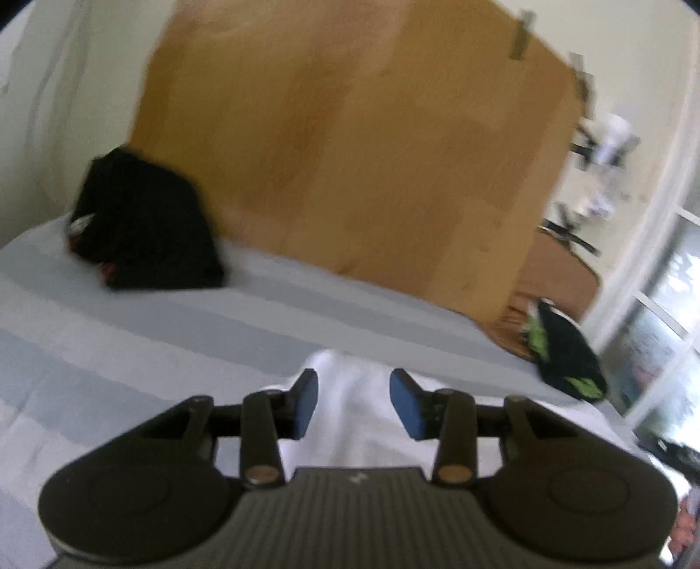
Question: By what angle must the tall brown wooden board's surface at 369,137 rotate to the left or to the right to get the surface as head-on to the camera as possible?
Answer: Turn it 11 degrees left.

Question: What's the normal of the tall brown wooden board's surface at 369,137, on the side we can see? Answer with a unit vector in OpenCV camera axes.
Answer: x=0.14, y=0.46, z=-0.88

